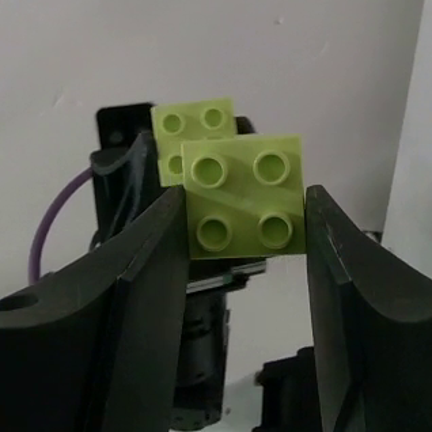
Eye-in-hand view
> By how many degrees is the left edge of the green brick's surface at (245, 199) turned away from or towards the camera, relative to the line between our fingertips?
2 deg away
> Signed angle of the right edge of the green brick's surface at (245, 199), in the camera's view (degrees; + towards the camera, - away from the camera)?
5
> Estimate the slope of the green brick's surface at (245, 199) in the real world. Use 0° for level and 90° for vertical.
84 deg
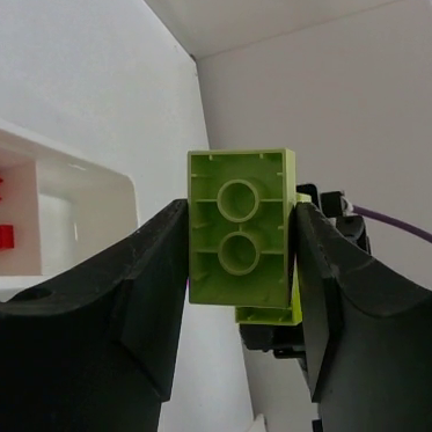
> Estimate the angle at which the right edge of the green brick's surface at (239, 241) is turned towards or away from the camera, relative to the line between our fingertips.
8 deg towards
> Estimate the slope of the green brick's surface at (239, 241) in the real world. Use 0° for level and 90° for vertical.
86 deg
